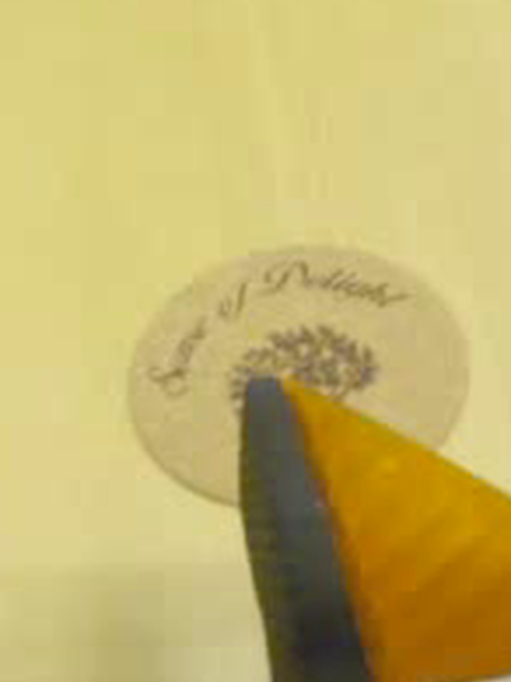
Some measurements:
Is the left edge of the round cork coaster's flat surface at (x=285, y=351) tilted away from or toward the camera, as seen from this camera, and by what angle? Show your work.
Normal (right, down, forward): [-0.09, -0.42, -0.90]
Result: 5 degrees away.
